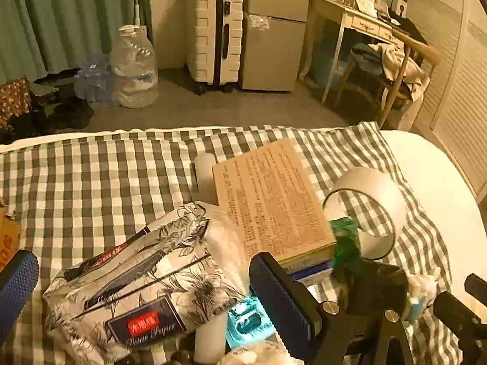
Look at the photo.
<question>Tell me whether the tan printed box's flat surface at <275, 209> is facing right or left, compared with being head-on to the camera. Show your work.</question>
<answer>Normal (right, down, forward): (-0.25, -0.62, -0.75)
Result: left</answer>
